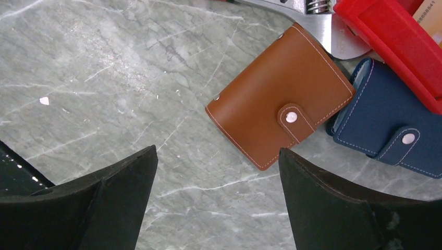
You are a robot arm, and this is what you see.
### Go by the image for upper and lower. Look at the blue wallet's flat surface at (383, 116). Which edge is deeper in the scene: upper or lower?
Lower.

